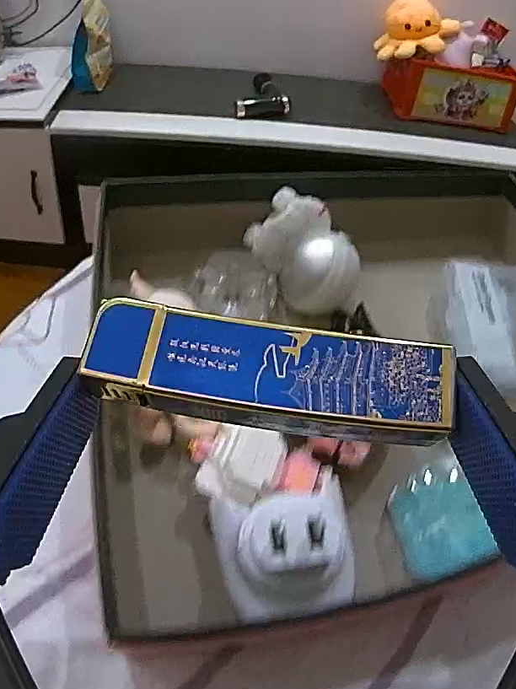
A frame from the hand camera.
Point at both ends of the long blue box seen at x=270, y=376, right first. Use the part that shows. x=457, y=396 and x=84, y=343
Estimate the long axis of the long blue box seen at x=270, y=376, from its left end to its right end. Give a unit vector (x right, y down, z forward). [0.99, 0.15, -0.01]
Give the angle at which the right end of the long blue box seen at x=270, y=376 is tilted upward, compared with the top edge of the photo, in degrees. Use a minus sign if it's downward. -8
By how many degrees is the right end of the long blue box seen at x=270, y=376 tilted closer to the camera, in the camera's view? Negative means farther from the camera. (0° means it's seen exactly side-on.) -2
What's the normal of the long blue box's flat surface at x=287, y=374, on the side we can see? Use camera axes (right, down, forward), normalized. [0.06, -0.43, -0.90]
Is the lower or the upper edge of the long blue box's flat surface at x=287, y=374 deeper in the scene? The upper edge
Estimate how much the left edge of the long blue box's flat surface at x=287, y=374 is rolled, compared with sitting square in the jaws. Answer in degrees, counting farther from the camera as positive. -4
